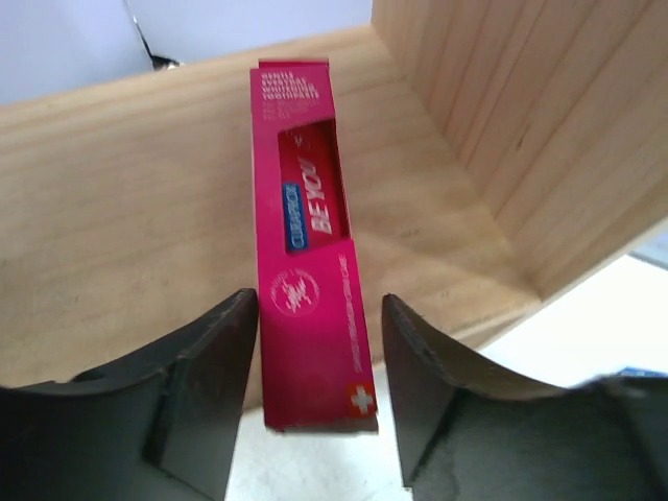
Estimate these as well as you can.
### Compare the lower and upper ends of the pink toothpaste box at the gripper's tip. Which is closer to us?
Lower.

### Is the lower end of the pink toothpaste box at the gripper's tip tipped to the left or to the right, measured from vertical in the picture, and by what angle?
Right by 5°.

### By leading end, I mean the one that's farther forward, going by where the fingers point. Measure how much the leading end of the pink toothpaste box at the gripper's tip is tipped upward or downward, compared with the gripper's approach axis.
Up by 11°.

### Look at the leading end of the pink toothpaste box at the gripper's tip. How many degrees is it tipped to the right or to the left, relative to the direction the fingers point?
Left by 7°.

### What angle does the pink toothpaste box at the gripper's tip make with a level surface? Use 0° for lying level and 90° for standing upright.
3°.

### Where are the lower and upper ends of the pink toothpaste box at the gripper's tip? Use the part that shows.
[321, 434] and [287, 59]

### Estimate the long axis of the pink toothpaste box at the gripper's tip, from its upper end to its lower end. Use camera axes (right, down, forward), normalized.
(0.11, 0.87, -0.48)

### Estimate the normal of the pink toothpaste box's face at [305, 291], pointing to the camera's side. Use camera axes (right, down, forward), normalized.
(0.02, -0.46, -0.89)

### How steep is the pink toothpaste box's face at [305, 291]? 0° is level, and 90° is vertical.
1°.

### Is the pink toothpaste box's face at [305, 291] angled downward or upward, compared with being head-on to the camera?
Up.

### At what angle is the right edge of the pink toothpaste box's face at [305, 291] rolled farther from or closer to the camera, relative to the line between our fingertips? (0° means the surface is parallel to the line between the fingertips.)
Farther by 1°.

